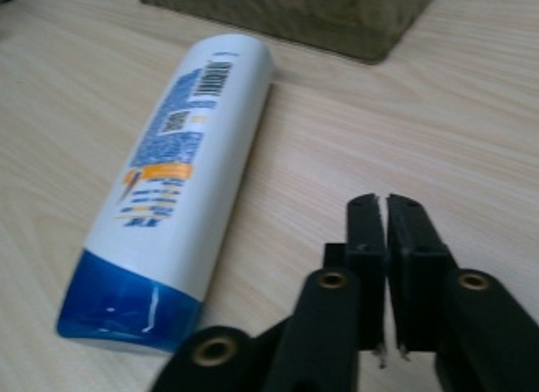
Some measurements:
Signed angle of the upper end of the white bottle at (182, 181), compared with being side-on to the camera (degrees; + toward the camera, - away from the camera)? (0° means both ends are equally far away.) -31
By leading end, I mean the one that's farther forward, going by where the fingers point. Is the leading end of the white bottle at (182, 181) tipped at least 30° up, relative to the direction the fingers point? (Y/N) Y
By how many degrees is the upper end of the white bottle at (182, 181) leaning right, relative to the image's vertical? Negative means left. 22
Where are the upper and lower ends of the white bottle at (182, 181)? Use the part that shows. (243, 32) and (115, 346)
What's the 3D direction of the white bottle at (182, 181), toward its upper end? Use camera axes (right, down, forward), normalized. x=0.22, y=-0.86, z=0.46
